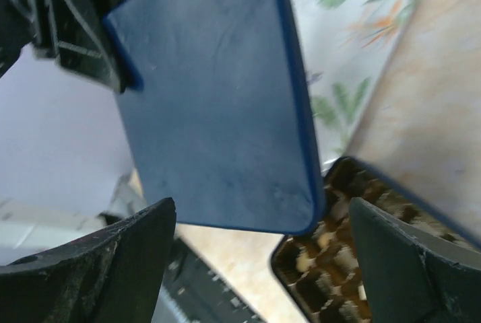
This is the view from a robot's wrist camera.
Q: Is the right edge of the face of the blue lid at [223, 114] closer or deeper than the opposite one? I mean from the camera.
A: Closer
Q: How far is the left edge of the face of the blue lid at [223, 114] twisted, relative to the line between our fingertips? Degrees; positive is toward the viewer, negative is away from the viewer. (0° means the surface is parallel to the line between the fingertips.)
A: -35
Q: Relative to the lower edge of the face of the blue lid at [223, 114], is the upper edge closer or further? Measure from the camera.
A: Closer
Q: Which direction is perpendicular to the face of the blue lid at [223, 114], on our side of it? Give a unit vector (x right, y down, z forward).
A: x=-0.64, y=0.25, z=-0.73
